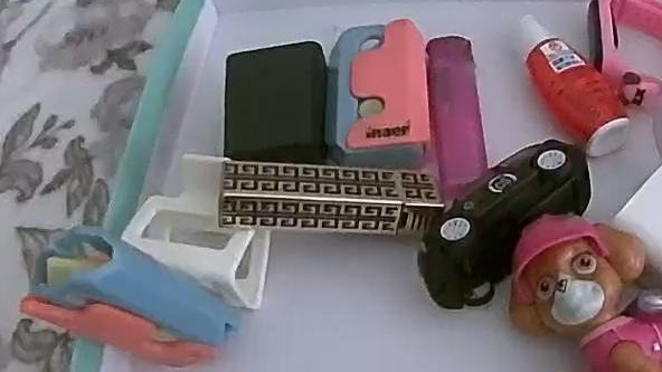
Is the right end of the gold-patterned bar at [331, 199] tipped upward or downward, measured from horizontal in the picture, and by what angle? Downward by 5°
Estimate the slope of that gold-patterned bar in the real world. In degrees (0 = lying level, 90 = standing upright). 18°
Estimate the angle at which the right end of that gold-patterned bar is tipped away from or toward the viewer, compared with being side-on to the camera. Away from the viewer by 6°
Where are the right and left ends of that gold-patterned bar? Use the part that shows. [443, 209] and [219, 190]
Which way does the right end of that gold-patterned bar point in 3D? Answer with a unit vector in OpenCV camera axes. (0.99, 0.09, 0.10)
